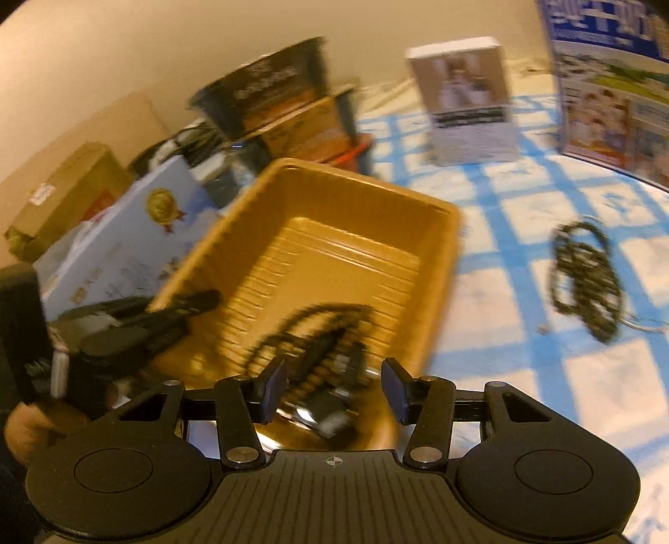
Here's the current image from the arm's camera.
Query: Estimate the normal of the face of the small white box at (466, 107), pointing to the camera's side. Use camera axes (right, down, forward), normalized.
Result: x=-0.33, y=0.71, z=-0.62
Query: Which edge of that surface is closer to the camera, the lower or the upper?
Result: The upper edge.
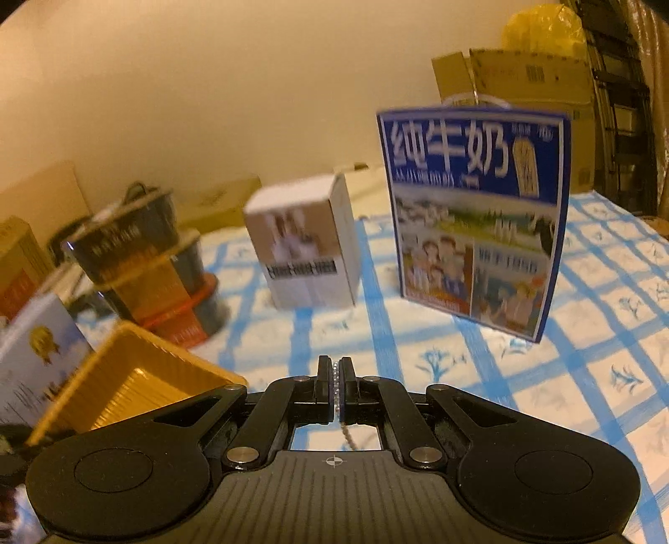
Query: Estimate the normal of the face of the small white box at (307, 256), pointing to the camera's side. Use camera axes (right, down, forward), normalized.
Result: x=-0.18, y=0.53, z=-0.83
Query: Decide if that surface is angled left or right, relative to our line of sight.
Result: Left.
